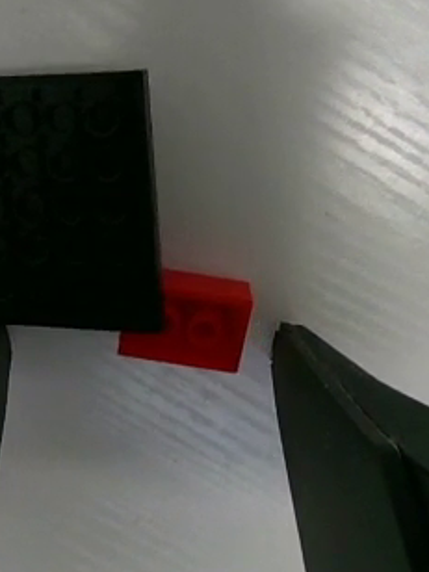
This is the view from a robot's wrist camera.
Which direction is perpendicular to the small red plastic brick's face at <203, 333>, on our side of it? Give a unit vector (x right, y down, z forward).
(0.00, 0.40, -0.92)
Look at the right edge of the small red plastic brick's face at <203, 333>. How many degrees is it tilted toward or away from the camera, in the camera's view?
toward the camera by 1°
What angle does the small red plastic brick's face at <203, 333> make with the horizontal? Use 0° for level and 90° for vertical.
2°
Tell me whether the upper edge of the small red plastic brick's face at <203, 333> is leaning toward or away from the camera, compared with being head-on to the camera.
toward the camera
